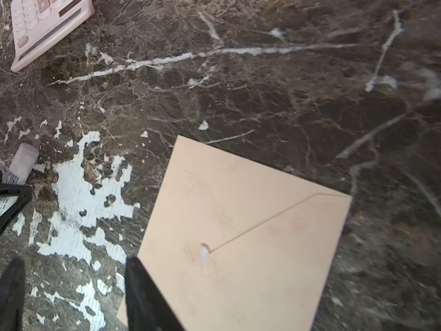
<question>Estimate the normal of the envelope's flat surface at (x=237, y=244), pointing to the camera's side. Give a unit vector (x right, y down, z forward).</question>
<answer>x=-0.07, y=-0.05, z=-1.00</answer>
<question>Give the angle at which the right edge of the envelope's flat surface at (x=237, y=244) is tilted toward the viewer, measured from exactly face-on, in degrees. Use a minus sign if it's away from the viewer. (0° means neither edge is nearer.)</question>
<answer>3</answer>
